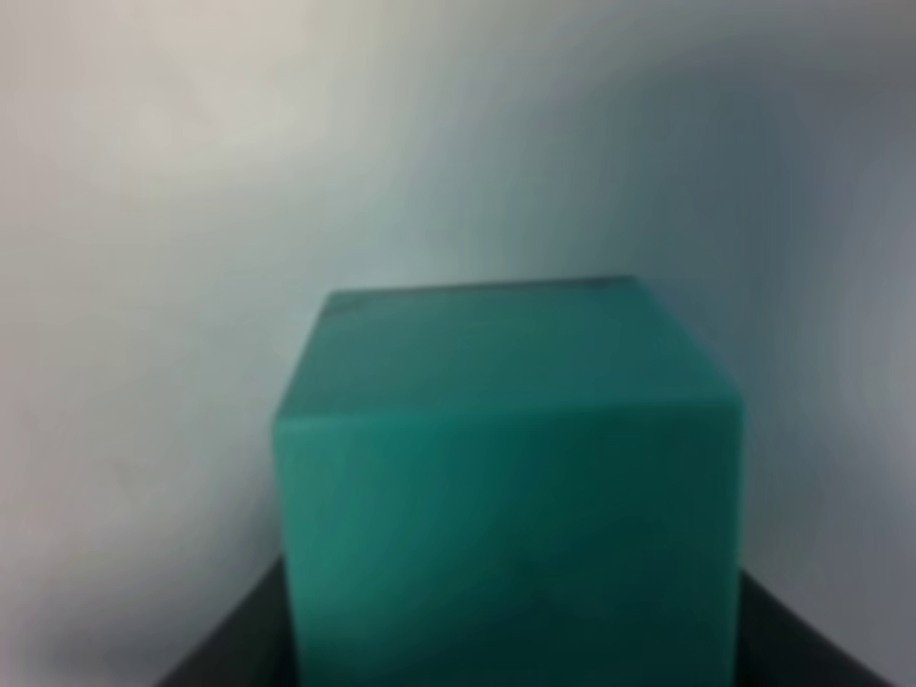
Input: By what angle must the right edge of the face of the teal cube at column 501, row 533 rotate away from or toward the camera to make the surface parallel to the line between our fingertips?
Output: Turn it 1 degree toward the camera
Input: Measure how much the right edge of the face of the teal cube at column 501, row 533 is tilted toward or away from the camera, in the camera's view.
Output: 5 degrees away
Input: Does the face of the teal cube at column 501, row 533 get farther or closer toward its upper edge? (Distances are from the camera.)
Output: Closer
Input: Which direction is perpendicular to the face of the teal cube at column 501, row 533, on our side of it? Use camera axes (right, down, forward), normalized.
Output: [0.03, 0.26, -0.96]
